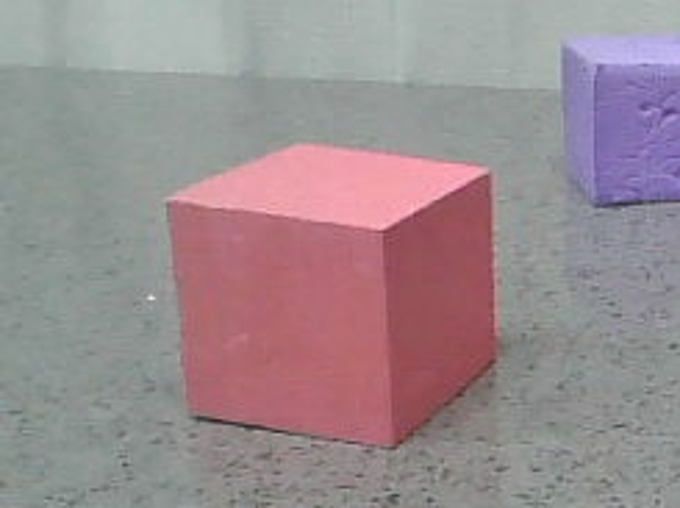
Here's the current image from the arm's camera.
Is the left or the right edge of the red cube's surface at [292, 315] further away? The left edge
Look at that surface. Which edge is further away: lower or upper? The lower edge
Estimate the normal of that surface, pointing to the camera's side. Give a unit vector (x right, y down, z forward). (-0.52, 0.30, -0.80)
